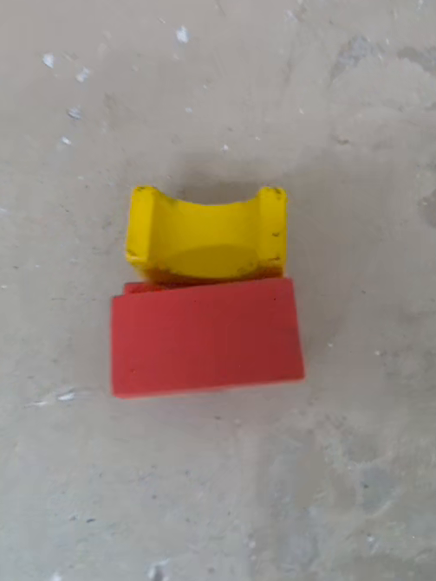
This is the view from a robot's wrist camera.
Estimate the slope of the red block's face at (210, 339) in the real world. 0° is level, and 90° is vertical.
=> 3°
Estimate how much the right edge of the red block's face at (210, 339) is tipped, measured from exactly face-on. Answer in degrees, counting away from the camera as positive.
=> -5
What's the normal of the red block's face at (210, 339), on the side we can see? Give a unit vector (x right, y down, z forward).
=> (-0.08, -0.20, -0.98)
